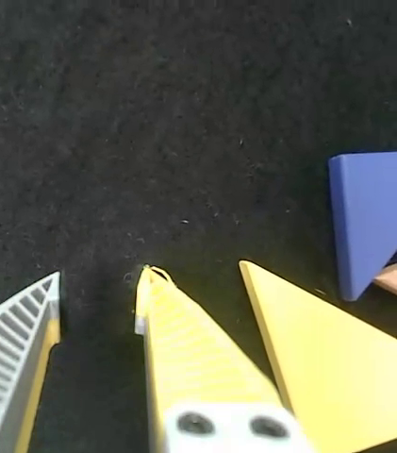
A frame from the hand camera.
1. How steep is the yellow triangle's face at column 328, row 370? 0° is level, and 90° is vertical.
2 deg.
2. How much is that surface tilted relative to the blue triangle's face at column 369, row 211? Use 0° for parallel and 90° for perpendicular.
2 deg.
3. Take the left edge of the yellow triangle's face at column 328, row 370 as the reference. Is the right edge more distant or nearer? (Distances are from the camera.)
More distant.
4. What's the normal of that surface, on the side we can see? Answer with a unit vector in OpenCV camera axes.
(0.29, -0.06, -0.95)
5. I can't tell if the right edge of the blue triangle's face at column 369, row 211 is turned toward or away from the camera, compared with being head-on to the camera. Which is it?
Away.
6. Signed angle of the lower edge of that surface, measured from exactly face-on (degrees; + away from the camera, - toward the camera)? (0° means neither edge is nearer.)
-5
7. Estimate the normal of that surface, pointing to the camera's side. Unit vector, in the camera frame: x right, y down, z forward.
(0.27, -0.04, -0.96)
